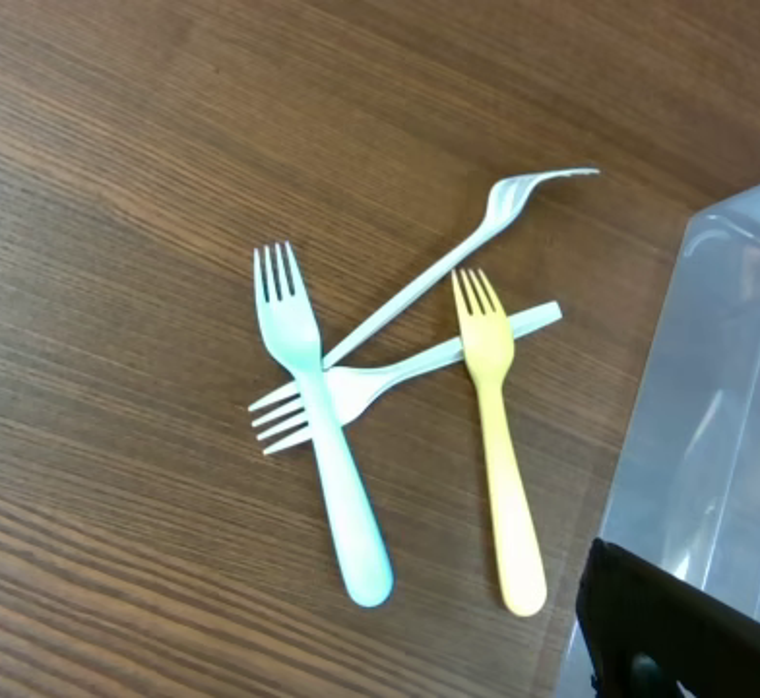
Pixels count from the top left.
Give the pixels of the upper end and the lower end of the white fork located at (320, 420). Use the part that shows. (263, 248) and (380, 604)
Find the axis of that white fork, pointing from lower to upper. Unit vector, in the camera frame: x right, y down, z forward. x=-0.32, y=-0.95, z=0.03
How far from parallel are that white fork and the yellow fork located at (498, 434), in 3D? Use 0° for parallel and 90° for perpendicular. 12 deg
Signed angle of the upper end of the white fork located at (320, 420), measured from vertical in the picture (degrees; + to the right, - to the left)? -18
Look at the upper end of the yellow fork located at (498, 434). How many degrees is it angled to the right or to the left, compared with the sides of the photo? 8 deg left
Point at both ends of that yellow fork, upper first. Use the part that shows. (475, 267) and (521, 615)
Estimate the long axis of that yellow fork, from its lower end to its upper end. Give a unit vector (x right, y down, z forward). x=-0.12, y=-0.99, z=0.07
